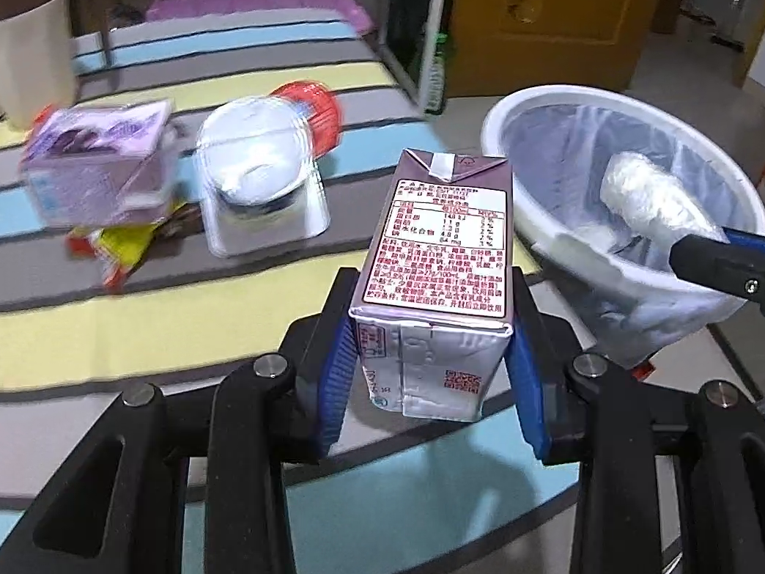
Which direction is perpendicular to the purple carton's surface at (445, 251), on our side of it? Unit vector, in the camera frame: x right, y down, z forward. (-0.02, -0.59, -0.80)
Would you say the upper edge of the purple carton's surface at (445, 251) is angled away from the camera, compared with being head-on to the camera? yep
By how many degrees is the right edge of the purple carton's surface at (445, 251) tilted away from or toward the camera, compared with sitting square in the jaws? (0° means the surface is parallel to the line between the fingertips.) 2° away from the camera
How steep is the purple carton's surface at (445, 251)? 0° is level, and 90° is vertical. 5°
